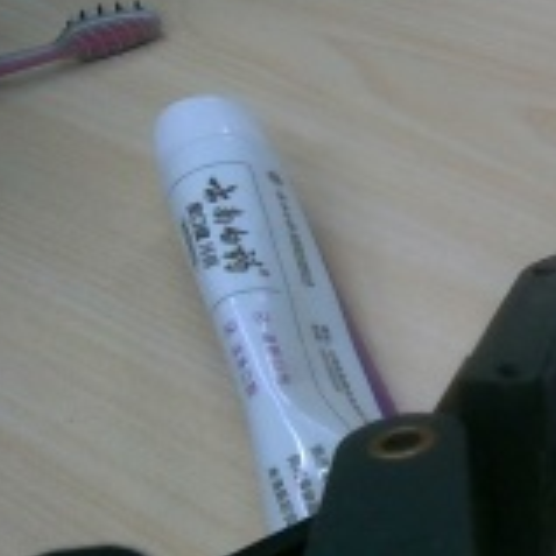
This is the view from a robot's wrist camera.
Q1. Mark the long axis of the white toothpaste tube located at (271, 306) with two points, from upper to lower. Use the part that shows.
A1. (199, 97) and (340, 504)

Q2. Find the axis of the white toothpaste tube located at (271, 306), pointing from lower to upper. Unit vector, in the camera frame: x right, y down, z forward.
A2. x=-0.24, y=-0.74, z=0.63

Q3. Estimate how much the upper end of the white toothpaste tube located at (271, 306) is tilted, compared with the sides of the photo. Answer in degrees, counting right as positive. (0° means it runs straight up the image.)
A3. -19

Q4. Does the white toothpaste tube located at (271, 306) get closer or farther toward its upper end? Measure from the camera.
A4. Farther

